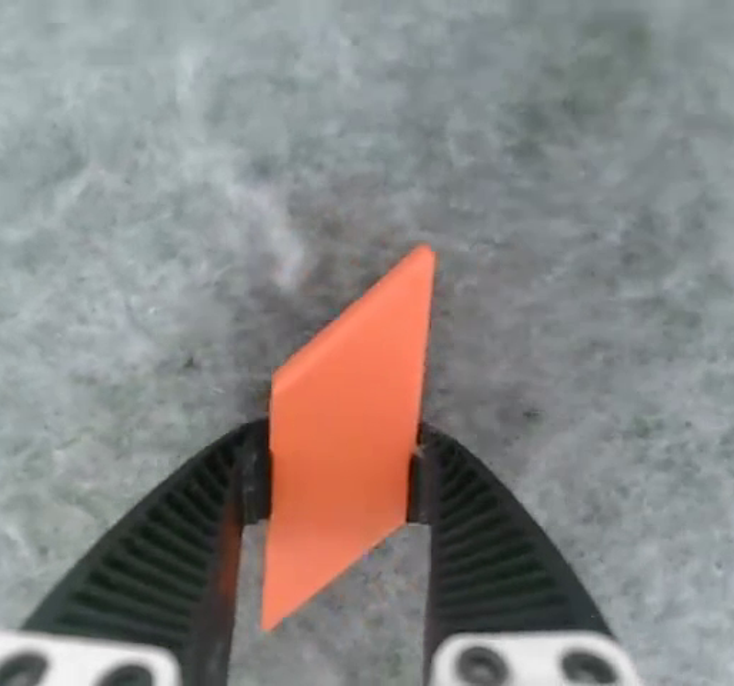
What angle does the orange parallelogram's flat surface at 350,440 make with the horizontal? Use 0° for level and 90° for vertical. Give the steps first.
Normal (right, down, forward): [0.06, 0.27, -0.96]
Up: [0.08, 0.23, -0.97]
Result: 3 degrees
